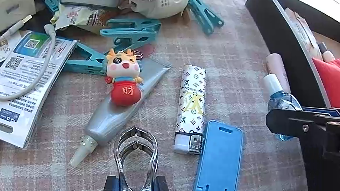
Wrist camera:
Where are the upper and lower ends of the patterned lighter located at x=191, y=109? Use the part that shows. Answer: x=193, y=65 and x=187, y=154
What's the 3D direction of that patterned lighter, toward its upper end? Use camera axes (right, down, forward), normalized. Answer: [0.10, -0.87, 0.49]
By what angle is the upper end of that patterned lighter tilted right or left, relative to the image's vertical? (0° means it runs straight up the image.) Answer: right by 4 degrees
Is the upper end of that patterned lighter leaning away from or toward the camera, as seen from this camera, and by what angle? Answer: away by 27 degrees
